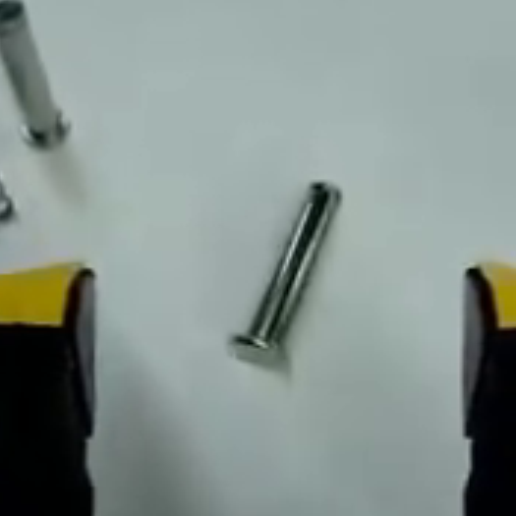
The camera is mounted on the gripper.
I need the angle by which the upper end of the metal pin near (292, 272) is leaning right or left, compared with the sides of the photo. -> Right by 22 deg
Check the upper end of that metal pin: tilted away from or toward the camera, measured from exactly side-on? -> Away
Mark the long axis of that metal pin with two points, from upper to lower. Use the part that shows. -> (327, 182) and (255, 361)
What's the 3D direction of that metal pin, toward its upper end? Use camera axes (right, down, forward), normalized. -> [0.36, -0.87, 0.34]
